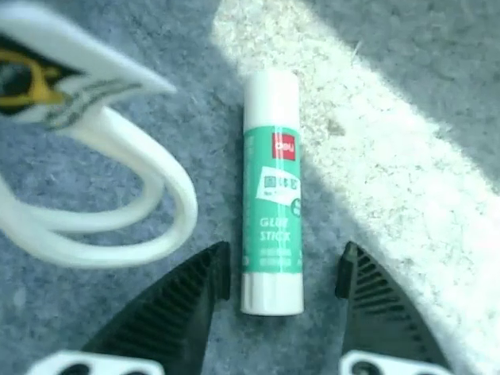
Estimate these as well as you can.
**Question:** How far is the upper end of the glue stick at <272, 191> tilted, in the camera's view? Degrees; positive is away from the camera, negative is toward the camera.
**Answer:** 14

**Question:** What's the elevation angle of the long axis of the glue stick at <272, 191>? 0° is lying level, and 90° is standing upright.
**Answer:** 0°.

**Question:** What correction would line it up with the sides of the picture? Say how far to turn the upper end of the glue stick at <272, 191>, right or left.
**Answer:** Turn it right by 1°.

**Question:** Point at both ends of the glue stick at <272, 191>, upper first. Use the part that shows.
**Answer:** <270, 70> and <274, 315>

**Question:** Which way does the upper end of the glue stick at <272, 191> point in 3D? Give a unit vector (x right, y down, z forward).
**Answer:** (0.00, -0.97, 0.23)

